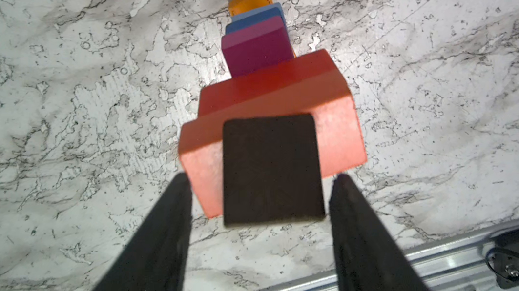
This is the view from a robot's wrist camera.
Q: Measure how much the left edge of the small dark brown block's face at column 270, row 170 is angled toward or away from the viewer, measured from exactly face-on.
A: Away from the viewer by 4 degrees.
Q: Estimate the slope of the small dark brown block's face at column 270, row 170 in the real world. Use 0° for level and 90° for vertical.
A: 50 degrees.
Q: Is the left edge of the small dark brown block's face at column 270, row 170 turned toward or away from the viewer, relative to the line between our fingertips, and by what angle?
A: Away from the viewer by 6 degrees.
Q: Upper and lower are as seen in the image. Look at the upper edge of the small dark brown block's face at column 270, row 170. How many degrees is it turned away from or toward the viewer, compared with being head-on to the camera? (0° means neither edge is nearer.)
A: Away from the viewer by 4 degrees.
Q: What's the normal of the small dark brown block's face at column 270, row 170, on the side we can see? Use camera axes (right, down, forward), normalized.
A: [-0.11, -0.13, -0.99]
